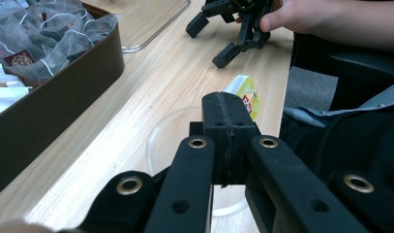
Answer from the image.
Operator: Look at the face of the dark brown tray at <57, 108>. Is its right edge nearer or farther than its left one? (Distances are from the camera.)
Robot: farther
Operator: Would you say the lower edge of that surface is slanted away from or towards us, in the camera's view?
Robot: away
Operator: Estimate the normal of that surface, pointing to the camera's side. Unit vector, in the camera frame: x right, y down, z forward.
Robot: (0.91, 0.38, -0.14)
